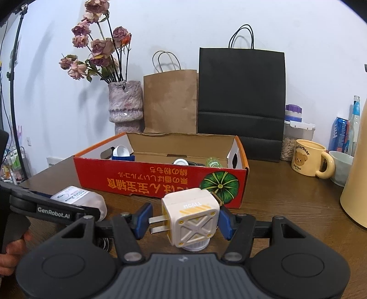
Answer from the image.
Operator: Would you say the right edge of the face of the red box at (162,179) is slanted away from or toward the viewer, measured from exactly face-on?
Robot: toward the viewer
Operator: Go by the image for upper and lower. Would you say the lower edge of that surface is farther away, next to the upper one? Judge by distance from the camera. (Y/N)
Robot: Y
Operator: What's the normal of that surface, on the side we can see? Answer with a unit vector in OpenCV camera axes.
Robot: x=-0.21, y=0.34, z=-0.92
